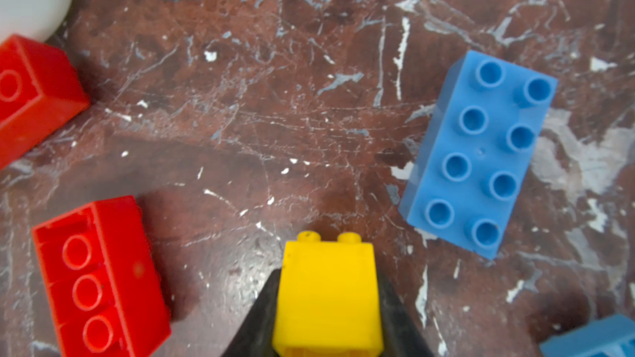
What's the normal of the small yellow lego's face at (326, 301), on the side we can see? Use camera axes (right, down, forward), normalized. (-0.05, -0.53, -0.85)
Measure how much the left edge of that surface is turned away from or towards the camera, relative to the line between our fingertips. 2° away.
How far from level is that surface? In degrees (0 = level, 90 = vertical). 38°.
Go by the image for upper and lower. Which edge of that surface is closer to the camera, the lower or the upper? Lower.
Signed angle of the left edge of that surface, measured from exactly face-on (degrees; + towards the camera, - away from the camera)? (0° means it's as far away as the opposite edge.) -1
